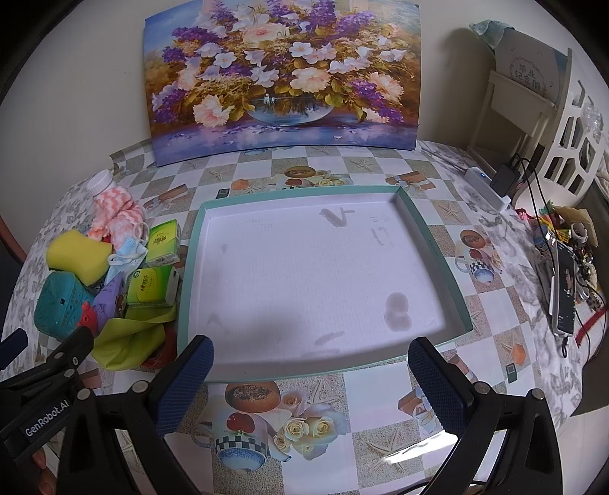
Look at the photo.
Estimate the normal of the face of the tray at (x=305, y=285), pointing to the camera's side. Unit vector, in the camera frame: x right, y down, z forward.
(0.00, -0.62, -0.78)
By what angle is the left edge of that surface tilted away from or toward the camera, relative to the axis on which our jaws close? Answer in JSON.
{"direction": "toward", "degrees": 1}
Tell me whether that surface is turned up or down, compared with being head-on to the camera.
Up
